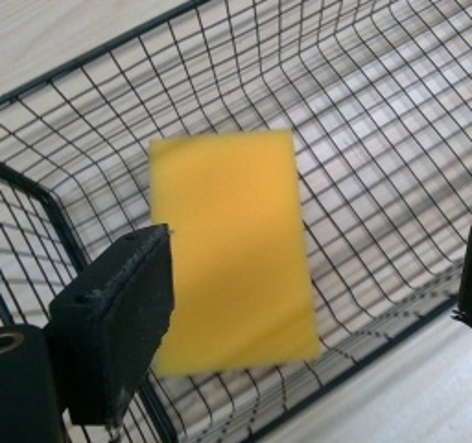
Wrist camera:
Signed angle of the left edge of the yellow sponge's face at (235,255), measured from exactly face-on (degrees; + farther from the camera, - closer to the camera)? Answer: 6
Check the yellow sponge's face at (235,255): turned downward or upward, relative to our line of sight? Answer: up
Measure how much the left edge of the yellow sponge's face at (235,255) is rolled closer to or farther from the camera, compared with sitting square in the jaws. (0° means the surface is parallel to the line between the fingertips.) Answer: closer by 1°
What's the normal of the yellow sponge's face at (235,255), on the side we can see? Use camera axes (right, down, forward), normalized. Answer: [-0.10, -0.23, -0.97]
